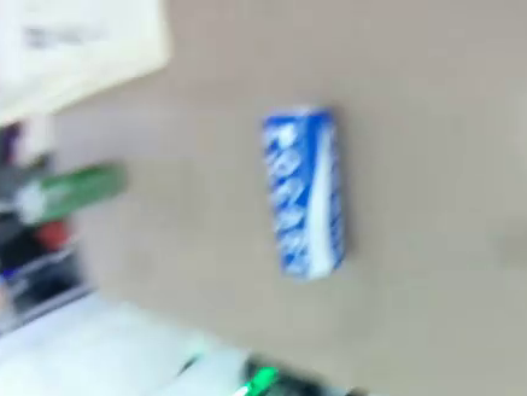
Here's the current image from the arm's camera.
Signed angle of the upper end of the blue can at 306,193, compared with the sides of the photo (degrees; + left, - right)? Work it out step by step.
Ends: upper 295,108; lower 318,279
Result: 8
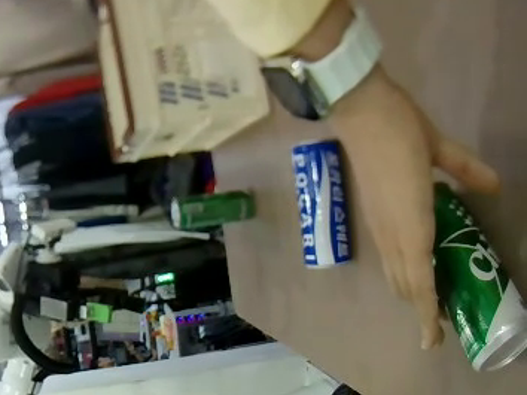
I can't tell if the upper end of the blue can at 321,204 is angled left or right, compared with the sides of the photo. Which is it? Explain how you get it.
Ends: upper 311,142; lower 329,266
Result: Left.
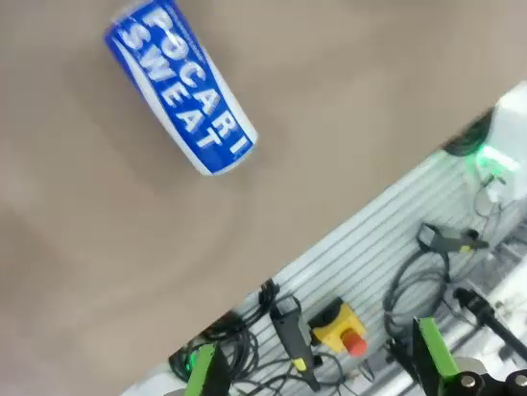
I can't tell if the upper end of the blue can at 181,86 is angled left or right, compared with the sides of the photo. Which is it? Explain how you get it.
Ends: upper 133,6; lower 232,167
Result: Left.
